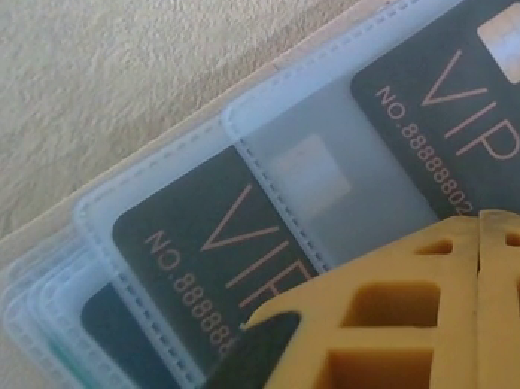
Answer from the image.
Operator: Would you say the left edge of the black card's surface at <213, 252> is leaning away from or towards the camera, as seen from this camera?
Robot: Away
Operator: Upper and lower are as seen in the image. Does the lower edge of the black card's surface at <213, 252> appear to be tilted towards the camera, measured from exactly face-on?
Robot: No
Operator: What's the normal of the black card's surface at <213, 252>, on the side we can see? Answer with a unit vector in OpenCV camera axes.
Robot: (-0.14, 0.22, -0.97)
